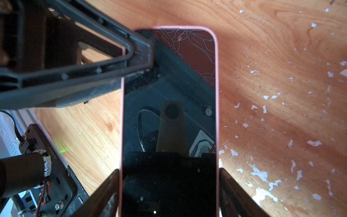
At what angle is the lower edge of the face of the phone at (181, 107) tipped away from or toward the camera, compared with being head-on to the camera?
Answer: 5 degrees toward the camera
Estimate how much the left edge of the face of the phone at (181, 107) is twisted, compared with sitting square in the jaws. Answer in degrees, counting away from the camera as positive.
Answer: 3
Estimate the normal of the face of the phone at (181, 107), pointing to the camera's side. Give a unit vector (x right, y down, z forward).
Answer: [-0.02, -0.08, -1.00]
